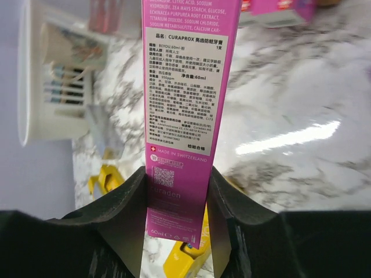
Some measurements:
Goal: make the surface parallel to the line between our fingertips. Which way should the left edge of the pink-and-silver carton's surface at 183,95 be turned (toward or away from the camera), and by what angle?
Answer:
turn it toward the camera by 13°
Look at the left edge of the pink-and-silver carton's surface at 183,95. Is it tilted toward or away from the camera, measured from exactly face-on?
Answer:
away
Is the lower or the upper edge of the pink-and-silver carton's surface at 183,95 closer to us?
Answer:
upper
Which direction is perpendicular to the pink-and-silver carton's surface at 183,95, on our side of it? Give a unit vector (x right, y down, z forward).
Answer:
[-0.23, 0.45, -0.86]
